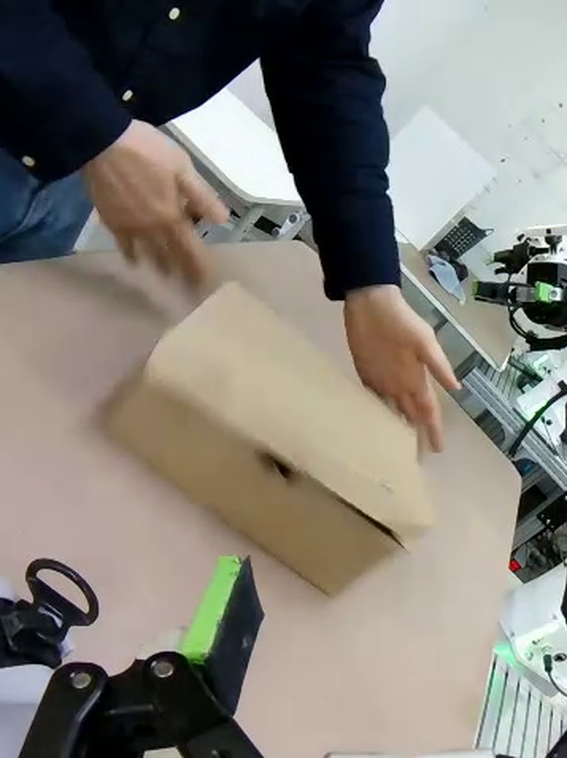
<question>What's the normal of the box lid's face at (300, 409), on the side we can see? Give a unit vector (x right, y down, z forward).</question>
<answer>(0.55, -0.70, -0.46)</answer>
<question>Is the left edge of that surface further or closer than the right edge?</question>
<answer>Closer</answer>
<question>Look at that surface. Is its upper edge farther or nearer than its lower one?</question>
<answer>Farther</answer>
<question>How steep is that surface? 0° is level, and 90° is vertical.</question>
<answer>4 degrees</answer>
